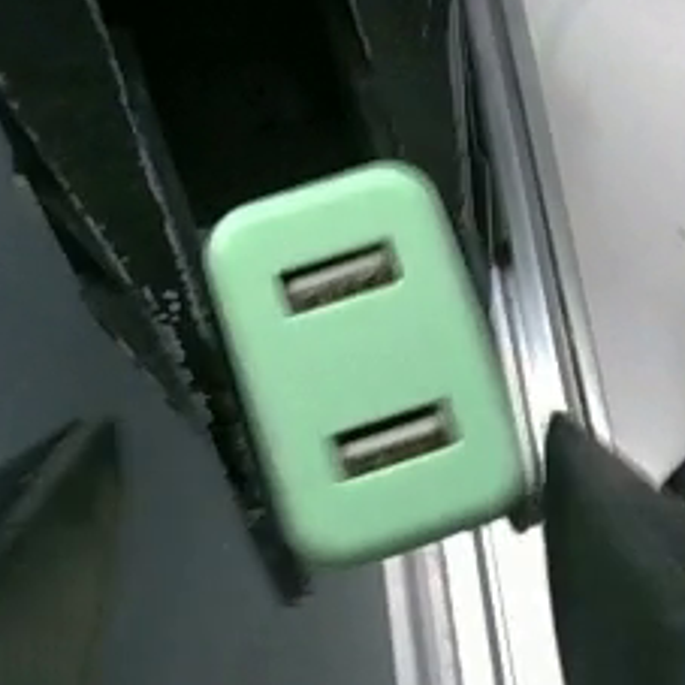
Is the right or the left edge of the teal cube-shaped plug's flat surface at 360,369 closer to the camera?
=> the right edge
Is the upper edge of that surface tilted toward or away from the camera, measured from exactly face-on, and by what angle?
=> away from the camera by 3°
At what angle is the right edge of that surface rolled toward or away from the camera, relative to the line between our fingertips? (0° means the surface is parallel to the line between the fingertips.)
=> toward the camera by 8°
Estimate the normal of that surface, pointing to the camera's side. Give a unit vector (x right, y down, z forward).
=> [-0.17, -0.07, -0.98]
